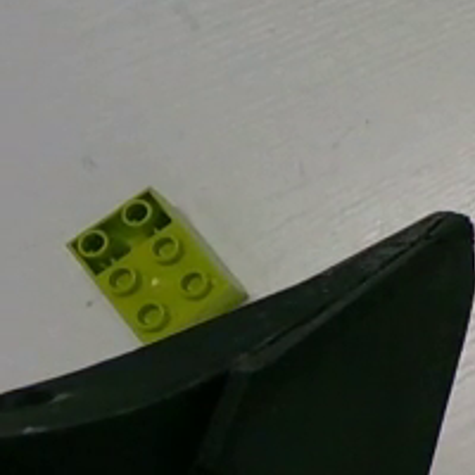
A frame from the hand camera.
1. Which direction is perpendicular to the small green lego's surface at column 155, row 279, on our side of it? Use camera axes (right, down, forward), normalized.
x=-0.30, y=-0.26, z=-0.92
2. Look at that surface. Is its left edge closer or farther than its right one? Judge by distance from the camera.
farther
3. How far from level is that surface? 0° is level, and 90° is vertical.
2°
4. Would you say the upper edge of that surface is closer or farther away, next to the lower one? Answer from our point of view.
farther away
